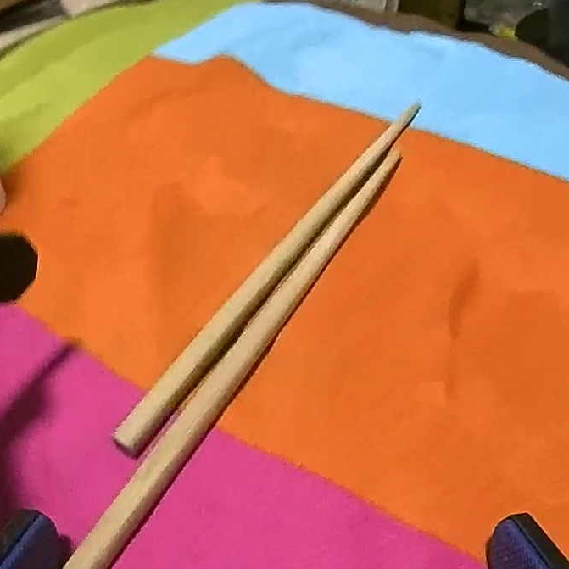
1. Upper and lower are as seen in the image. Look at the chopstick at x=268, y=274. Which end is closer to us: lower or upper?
Lower
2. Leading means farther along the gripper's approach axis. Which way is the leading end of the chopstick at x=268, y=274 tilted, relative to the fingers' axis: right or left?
Right
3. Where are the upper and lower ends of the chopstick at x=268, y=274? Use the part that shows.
x=419, y=104 and x=122, y=449
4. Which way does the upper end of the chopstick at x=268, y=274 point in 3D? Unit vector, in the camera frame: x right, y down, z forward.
[0.50, -0.61, 0.62]
